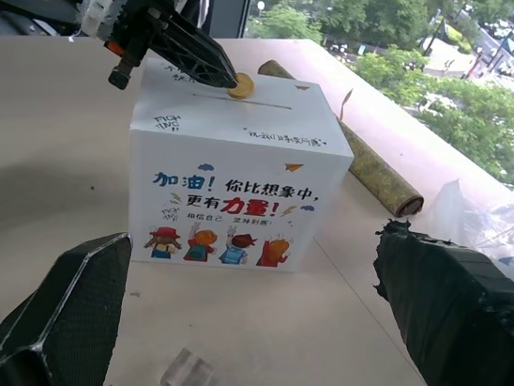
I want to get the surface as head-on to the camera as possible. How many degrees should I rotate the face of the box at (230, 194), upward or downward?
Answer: Turn it upward by 36°
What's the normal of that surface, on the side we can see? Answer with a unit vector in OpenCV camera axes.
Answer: [0.10, 0.59, -0.80]
